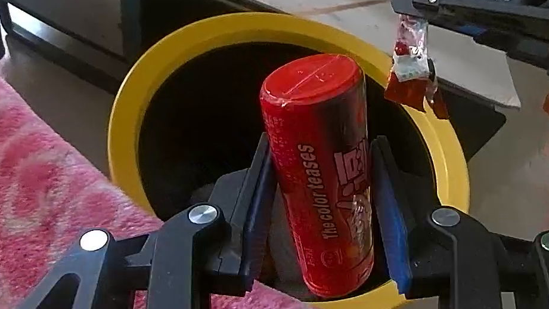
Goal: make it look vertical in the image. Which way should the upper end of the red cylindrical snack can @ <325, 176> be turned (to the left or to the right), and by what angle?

Turn it right by 8°.

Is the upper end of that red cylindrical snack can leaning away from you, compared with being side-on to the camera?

No.

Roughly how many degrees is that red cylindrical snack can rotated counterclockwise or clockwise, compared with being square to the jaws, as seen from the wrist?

CCW by 7°.

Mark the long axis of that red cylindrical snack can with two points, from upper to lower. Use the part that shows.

<309, 55> and <342, 296>

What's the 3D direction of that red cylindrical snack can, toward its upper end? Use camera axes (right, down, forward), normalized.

[-0.16, -0.87, -0.46]

